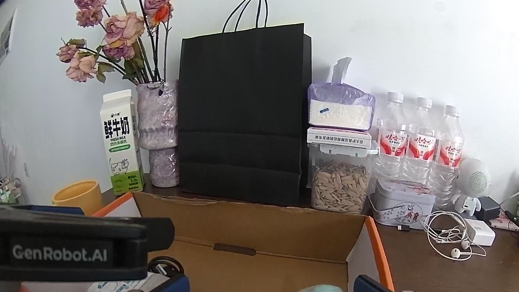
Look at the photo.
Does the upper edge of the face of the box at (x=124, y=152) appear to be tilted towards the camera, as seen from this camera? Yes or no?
Yes.
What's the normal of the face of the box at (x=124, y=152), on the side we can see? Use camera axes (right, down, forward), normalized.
x=0.35, y=0.18, z=-0.92
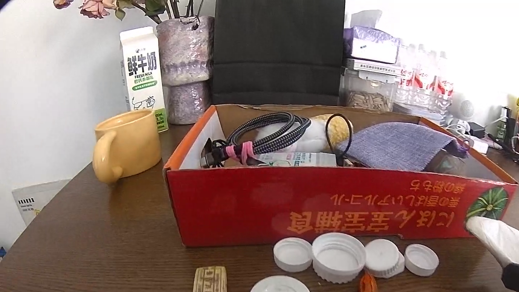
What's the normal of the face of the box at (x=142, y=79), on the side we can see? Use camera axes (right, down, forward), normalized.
x=0.57, y=0.25, z=-0.78
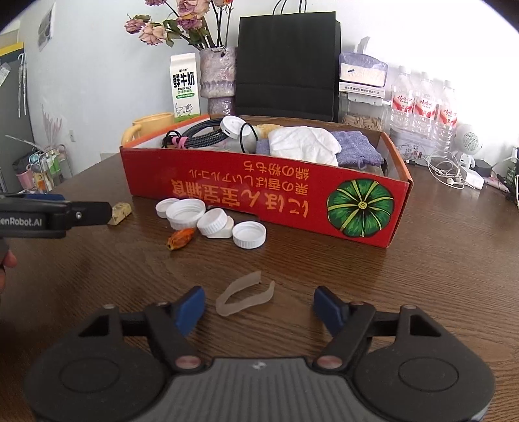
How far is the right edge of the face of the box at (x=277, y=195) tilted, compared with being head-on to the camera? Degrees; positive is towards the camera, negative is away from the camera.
20
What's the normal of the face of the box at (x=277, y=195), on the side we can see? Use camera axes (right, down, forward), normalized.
x=-0.35, y=0.52, z=-0.78
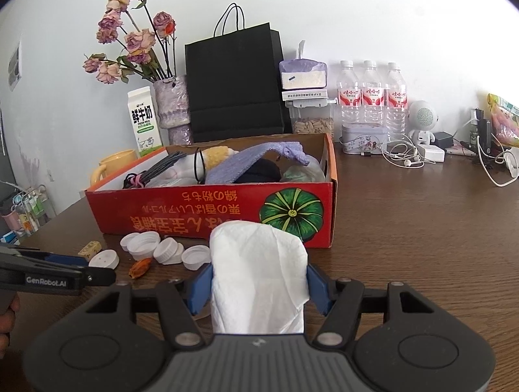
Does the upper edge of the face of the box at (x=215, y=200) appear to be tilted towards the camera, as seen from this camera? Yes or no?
Yes.
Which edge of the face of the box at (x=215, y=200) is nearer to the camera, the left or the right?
Right.
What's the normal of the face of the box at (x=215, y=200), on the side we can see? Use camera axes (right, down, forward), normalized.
x=-0.22, y=0.47, z=-0.85
